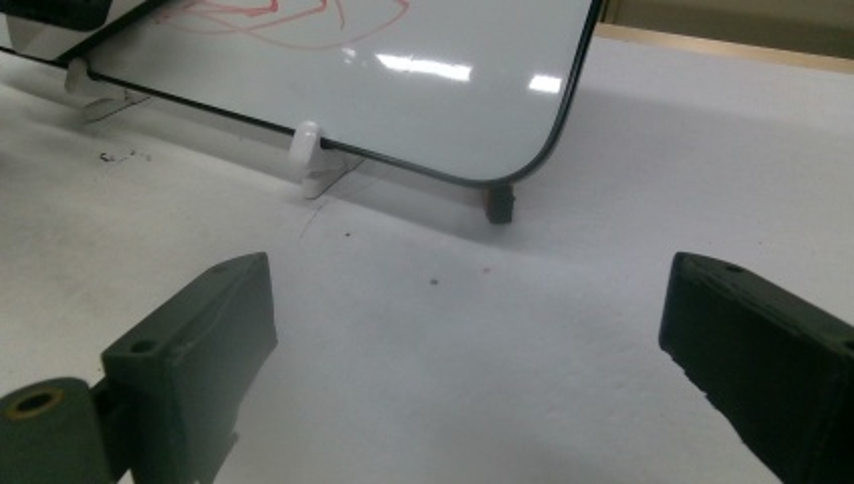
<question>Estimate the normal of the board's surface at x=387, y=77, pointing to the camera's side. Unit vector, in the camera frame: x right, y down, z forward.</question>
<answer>[-0.35, 0.03, -0.94]</answer>
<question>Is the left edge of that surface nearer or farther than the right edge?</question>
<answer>farther</answer>
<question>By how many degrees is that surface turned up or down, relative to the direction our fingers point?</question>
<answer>up by 16 deg</answer>
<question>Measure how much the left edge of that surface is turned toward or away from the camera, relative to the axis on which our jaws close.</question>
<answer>away by 21 deg</answer>
